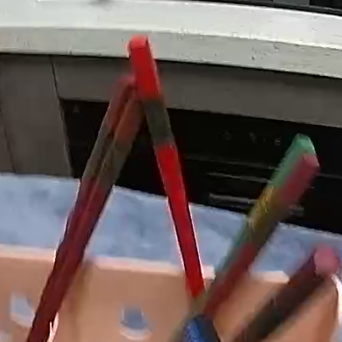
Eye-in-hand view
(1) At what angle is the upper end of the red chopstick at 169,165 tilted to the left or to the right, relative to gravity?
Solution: Left by 10°.
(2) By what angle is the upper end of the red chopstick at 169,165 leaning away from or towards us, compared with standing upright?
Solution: Away by 7°.
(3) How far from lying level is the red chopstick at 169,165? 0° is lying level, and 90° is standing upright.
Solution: 78°.
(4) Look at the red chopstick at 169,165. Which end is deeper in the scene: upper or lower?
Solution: Lower.
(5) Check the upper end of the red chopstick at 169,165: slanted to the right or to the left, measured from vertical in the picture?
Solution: Left.
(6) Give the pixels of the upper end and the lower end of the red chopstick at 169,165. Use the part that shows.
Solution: 135,36 and 198,296
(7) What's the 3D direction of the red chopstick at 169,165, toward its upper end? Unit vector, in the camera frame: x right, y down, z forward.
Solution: x=-0.20, y=-0.85, z=-0.49
